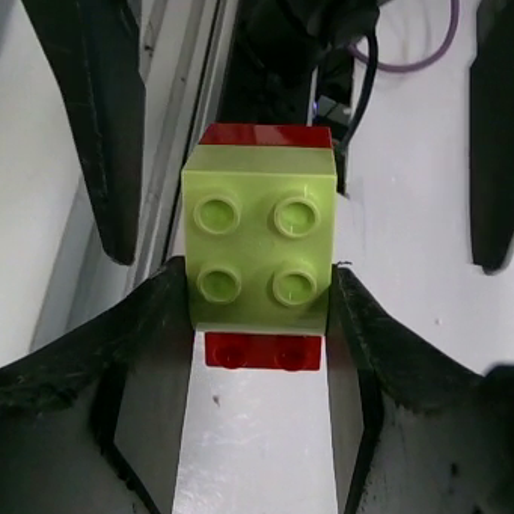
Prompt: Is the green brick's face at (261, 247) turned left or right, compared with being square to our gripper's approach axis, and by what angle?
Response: Left by 1 degree

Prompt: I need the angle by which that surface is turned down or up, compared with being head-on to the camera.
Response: Down by 26 degrees

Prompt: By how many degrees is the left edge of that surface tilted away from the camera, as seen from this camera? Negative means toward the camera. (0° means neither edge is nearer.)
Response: 4

